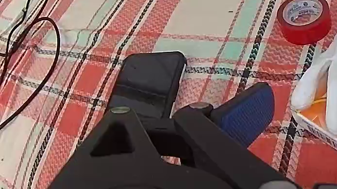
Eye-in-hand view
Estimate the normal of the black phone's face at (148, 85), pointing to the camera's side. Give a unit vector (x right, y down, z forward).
[-0.46, -0.56, -0.69]

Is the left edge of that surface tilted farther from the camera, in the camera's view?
yep

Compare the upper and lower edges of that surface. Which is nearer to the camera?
lower

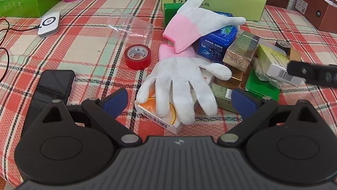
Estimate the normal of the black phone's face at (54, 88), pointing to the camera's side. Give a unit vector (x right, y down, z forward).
[0.04, -0.57, -0.82]

